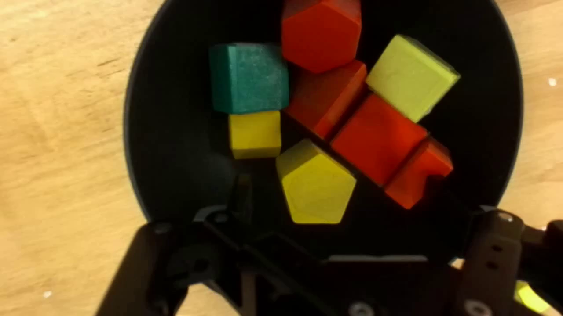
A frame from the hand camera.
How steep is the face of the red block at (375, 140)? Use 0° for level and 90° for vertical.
18 deg
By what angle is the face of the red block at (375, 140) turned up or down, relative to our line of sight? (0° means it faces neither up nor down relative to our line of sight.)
Down by 15 deg
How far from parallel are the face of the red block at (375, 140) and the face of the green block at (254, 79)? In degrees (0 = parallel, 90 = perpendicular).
40 deg
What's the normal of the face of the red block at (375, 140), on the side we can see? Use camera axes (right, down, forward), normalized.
(-0.20, 0.31, -0.93)
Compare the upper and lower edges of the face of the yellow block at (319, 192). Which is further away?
The lower edge
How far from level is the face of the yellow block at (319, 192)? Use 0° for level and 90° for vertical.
2 deg
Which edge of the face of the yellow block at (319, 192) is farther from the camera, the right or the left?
The right edge
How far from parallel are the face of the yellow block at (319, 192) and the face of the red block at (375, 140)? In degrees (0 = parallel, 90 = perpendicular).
16 deg
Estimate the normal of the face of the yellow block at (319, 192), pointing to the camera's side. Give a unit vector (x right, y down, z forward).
(0.07, 0.27, -0.96)
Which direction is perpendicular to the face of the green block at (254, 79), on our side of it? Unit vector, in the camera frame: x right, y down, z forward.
(0.48, 0.33, -0.81)
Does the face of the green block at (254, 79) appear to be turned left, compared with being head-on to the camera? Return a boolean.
False
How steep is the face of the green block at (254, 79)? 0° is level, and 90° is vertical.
24 deg
